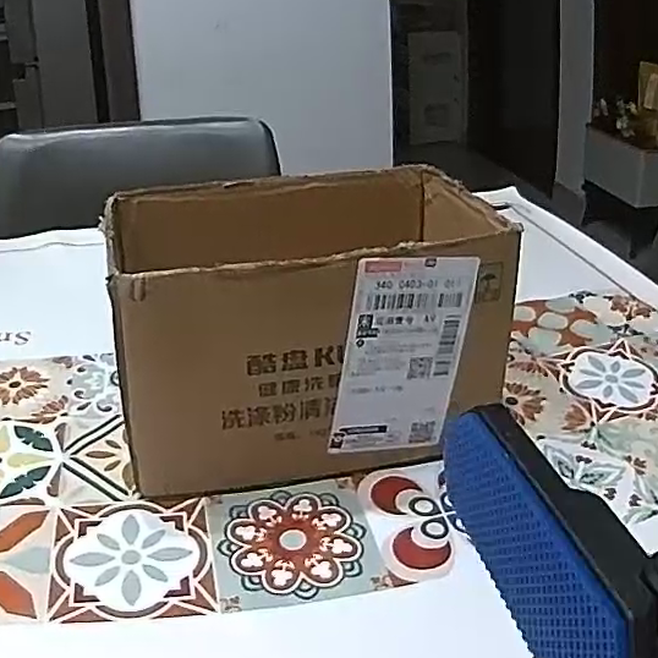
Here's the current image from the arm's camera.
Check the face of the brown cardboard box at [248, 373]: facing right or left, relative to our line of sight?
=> Right.
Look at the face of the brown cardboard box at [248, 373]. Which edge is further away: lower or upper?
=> Lower.
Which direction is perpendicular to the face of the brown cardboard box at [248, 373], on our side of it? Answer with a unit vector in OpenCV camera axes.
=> x=0.26, y=0.47, z=-0.84
